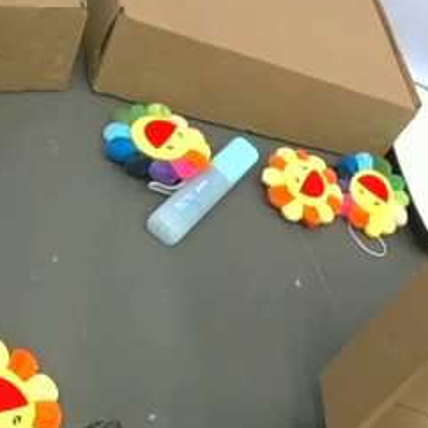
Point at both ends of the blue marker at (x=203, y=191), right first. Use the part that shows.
(x=253, y=145) and (x=155, y=236)
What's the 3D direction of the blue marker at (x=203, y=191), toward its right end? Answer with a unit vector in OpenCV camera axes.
x=0.51, y=-0.50, z=0.70
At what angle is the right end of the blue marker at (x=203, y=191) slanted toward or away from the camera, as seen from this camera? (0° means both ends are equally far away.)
46 degrees away
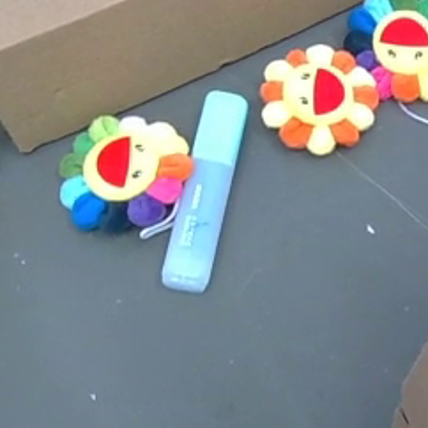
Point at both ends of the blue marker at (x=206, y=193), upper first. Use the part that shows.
(x=229, y=92) and (x=185, y=290)
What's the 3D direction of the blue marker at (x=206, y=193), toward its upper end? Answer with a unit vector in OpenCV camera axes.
x=0.21, y=-0.86, z=0.46
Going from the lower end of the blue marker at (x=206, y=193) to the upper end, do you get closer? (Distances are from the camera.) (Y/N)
N
